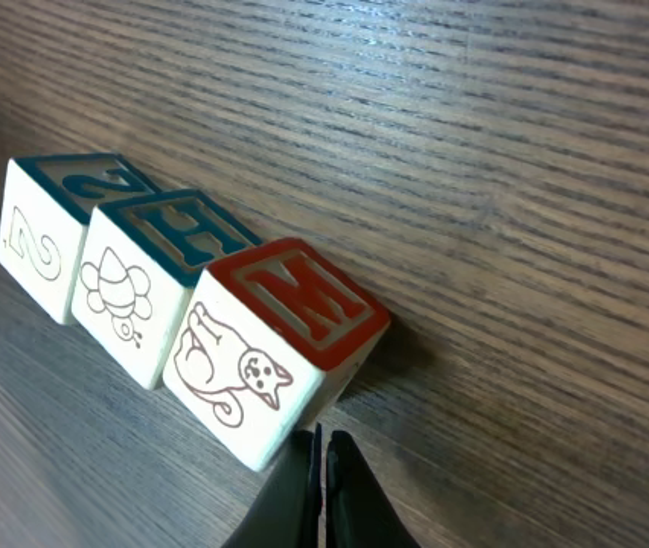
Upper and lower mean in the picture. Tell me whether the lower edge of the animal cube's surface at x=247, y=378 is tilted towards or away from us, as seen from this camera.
away

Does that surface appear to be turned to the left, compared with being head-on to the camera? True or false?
true

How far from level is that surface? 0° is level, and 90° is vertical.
5 deg

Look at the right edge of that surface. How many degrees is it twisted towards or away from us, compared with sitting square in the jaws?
29 deg towards

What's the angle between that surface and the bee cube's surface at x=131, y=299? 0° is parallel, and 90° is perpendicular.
2 deg

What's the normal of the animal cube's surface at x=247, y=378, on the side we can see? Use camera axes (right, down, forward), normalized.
(-0.49, 0.18, -0.86)

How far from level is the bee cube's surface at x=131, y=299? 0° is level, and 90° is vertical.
3 deg

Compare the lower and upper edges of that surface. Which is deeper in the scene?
lower

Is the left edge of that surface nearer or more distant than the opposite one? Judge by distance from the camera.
more distant

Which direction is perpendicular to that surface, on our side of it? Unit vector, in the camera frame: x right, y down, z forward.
(-0.50, 0.20, -0.84)

